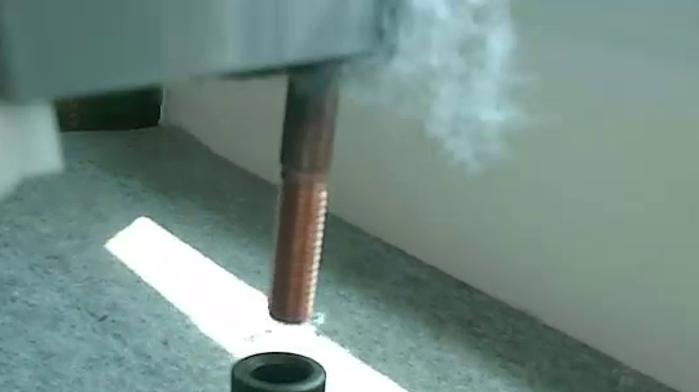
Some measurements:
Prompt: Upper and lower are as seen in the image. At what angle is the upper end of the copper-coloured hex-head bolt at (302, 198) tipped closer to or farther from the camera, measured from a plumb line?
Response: 3° farther

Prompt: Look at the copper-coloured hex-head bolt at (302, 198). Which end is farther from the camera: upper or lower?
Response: lower

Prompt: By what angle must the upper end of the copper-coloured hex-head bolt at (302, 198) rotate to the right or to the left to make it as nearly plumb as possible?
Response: turn it 5° right

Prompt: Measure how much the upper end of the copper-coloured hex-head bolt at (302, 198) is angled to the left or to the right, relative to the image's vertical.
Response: 6° right

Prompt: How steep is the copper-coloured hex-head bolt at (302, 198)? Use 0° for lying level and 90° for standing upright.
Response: 84°

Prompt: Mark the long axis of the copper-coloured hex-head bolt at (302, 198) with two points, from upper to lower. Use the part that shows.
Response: (316, 61) and (289, 323)

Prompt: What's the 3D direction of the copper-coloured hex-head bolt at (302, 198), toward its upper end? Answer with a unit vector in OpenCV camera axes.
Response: [0.13, -0.95, -0.28]

